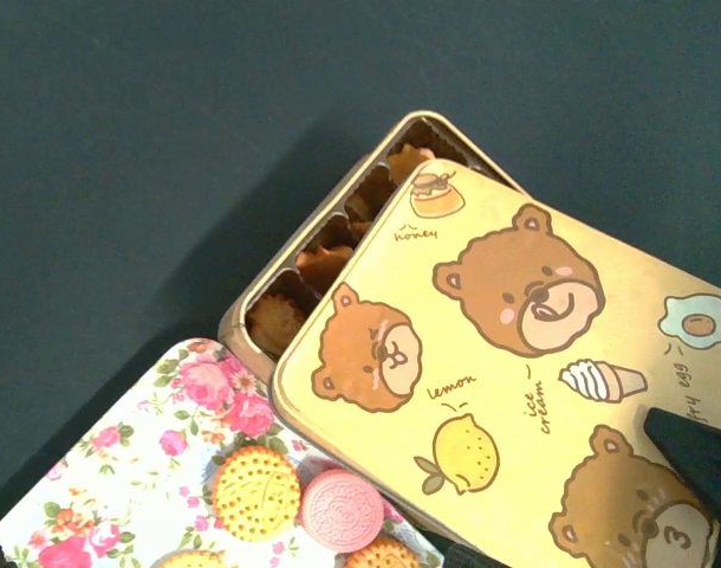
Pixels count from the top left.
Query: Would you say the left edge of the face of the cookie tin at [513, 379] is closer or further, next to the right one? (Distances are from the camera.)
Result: closer
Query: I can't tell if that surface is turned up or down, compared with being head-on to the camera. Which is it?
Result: up
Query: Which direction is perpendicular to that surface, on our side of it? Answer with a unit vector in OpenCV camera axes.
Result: [0.24, -0.46, -0.85]
